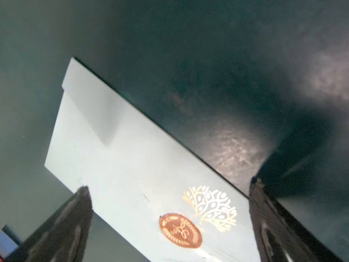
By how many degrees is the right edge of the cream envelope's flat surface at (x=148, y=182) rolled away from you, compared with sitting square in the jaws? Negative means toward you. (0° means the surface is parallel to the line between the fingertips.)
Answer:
-22
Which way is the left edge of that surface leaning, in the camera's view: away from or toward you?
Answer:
away
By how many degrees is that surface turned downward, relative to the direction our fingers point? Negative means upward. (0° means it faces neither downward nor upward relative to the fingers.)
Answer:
-3
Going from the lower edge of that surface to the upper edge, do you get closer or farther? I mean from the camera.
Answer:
closer
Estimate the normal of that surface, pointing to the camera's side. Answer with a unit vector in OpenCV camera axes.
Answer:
[-0.35, 0.52, -0.78]
